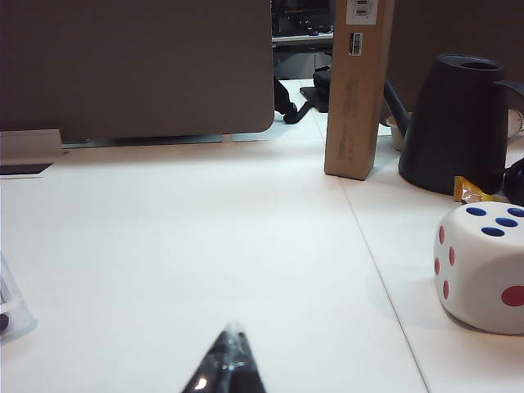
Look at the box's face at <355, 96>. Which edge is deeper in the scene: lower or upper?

Lower.

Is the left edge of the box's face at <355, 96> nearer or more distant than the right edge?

More distant.

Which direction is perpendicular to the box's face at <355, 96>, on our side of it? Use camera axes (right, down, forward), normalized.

[-0.43, 0.44, -0.78]

